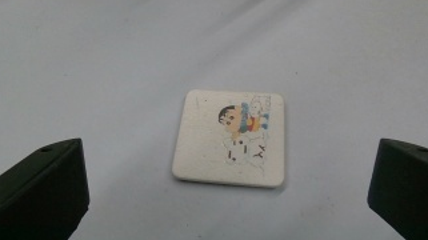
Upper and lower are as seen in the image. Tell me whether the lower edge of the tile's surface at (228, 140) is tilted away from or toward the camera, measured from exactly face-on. Toward.
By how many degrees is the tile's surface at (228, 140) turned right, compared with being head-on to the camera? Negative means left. -2
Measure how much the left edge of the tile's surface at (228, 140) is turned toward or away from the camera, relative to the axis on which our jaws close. Away by 5 degrees.
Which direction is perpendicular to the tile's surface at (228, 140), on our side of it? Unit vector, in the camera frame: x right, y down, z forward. (-0.07, -0.56, -0.83)
